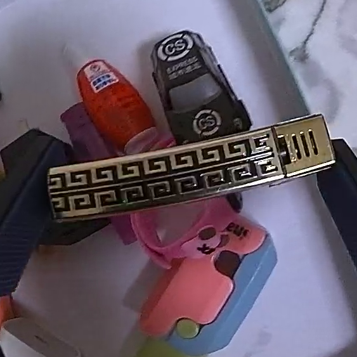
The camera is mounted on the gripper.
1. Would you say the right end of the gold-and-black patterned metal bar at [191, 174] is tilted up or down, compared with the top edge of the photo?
up
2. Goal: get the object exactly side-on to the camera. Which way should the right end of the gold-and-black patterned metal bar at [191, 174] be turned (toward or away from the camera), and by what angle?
turn it toward the camera by 2 degrees
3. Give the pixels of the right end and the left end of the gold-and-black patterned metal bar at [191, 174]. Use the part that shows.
[330, 136] and [49, 198]
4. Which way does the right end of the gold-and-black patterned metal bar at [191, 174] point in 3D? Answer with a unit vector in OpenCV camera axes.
[0.98, -0.22, 0.00]
